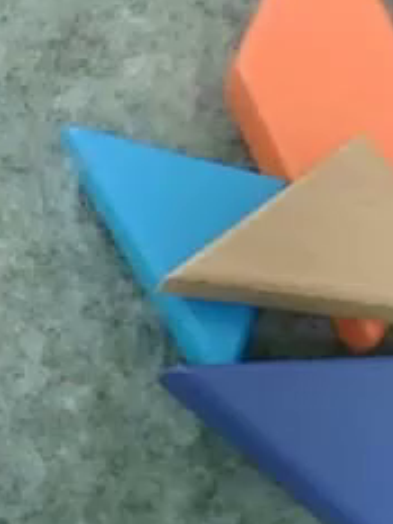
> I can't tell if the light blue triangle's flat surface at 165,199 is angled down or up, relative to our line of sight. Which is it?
up
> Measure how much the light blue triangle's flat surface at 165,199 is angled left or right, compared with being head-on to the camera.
right by 16°
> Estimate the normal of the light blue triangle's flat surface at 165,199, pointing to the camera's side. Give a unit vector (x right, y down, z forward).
(0.28, -0.40, -0.87)
